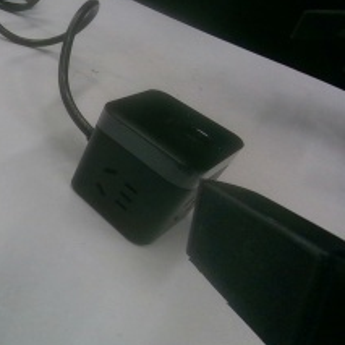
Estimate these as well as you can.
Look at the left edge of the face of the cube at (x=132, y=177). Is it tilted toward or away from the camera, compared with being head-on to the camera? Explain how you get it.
Normal (right, down, forward): (-0.44, 0.30, -0.85)
Result: Away from the camera.

